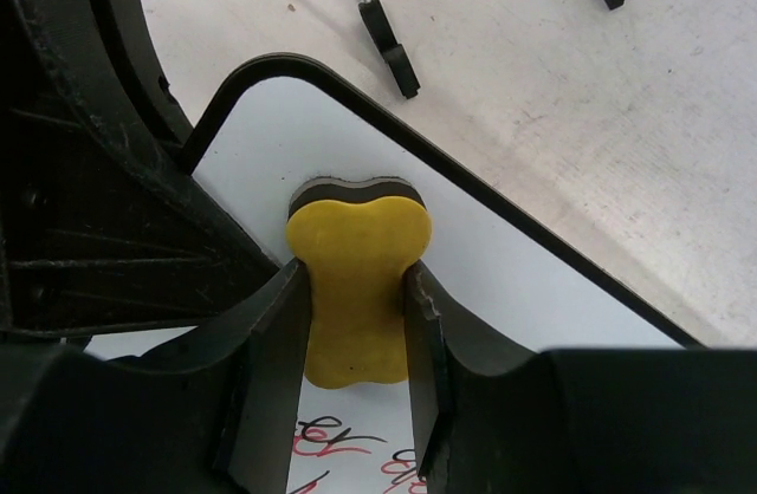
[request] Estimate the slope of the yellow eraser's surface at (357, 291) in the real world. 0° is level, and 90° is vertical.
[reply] 37°
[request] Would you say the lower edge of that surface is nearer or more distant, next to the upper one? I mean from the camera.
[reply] more distant
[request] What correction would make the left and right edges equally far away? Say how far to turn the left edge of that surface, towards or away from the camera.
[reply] turn it away from the camera by 2°
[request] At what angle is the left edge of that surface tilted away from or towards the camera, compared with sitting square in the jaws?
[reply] towards by 4°
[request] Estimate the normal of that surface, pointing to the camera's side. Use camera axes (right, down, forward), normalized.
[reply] [0.06, 0.55, -0.83]
